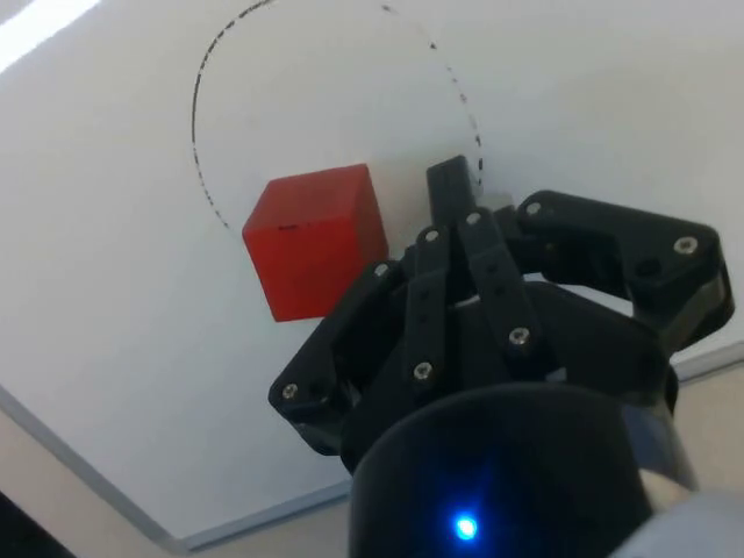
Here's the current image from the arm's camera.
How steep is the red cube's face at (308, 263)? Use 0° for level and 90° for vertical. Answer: 5°.
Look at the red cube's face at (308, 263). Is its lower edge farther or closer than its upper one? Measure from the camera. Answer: Farther.
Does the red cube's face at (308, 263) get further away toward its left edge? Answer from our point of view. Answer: Yes.
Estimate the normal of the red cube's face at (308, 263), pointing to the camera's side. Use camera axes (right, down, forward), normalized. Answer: (-0.20, 0.55, -0.81)
